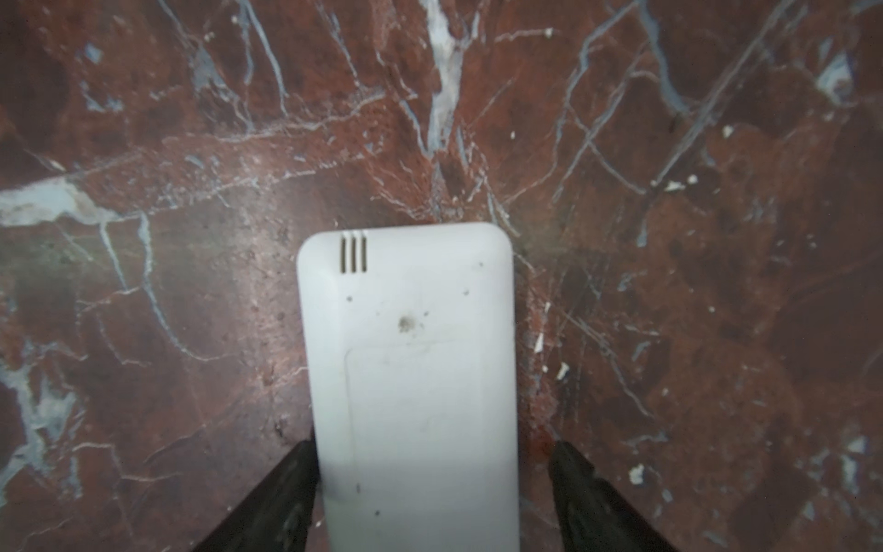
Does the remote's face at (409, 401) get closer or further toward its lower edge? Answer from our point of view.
further

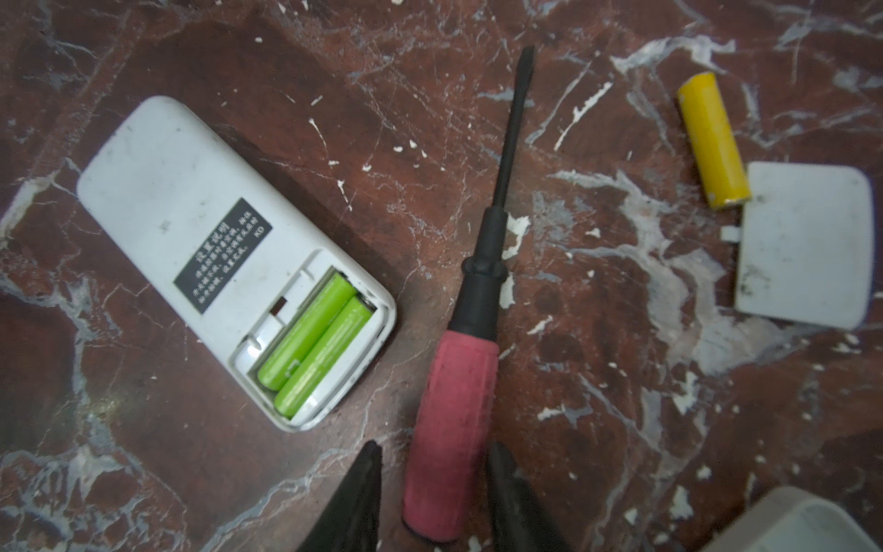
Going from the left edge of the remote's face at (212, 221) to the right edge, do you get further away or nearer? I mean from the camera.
nearer

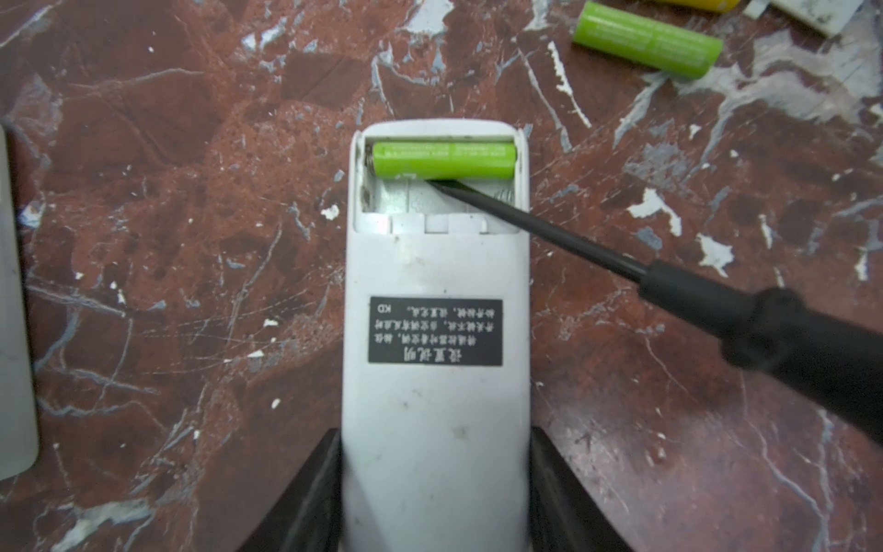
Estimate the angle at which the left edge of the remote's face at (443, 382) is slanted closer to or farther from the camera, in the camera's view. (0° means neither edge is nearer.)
farther by 2°

